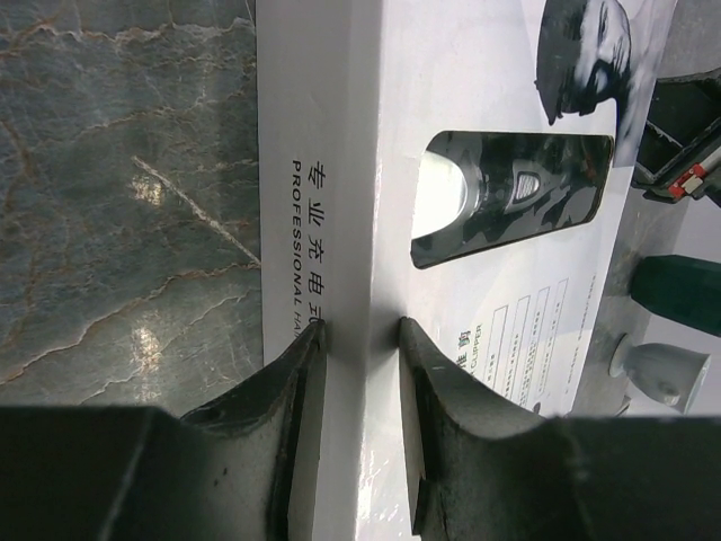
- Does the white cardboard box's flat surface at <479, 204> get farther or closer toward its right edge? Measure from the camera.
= farther
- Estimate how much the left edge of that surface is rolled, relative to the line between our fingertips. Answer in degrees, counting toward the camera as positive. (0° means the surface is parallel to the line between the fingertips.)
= 42
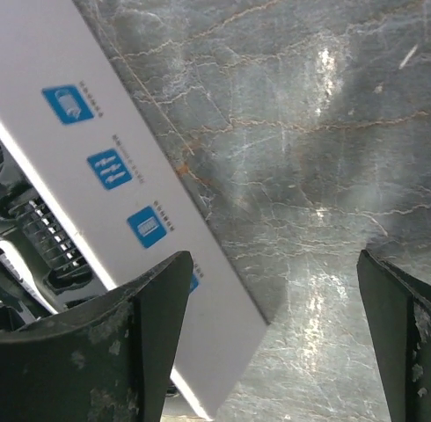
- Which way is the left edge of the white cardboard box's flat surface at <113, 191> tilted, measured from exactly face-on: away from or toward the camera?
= toward
